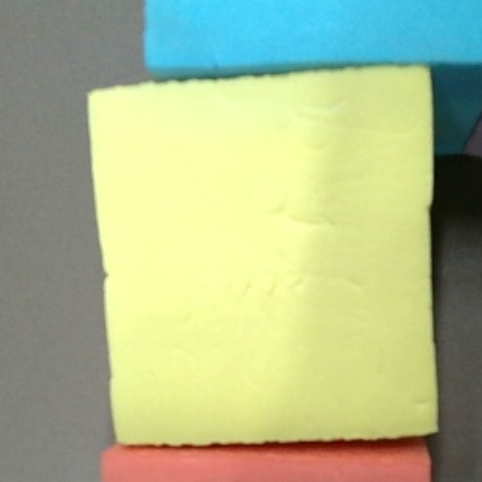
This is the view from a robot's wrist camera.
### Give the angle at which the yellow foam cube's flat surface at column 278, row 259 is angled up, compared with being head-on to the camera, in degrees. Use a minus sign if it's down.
5

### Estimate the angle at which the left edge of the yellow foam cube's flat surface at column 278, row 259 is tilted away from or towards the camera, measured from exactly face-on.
9 degrees away

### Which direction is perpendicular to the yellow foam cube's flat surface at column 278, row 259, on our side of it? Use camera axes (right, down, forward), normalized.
(-0.21, -0.12, -0.97)

